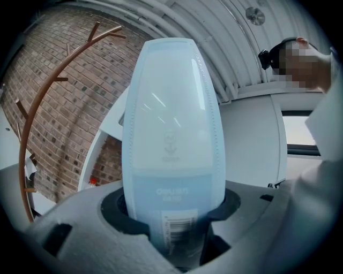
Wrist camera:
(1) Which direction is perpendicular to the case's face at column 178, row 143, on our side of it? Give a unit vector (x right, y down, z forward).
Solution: [0.00, -0.15, -0.99]
